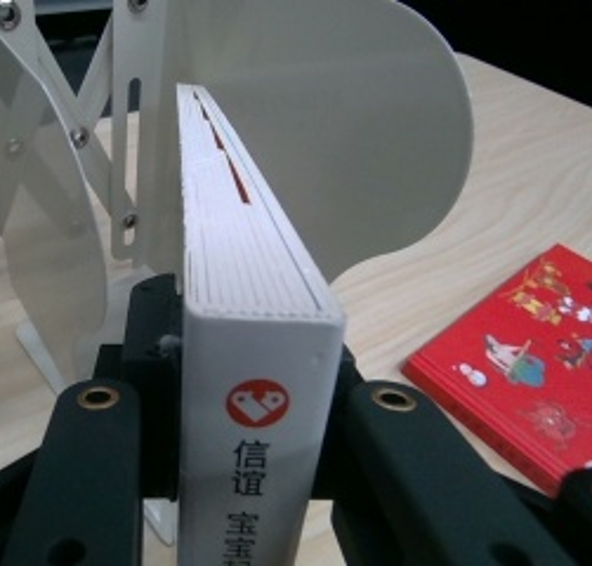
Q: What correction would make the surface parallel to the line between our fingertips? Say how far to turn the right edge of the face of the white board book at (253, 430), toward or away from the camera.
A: Turn it away from the camera by 2°
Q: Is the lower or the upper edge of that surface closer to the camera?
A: The upper edge
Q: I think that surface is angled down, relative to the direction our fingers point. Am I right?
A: Yes
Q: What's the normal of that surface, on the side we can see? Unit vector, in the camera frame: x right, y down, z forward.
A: (0.18, 0.45, -0.88)
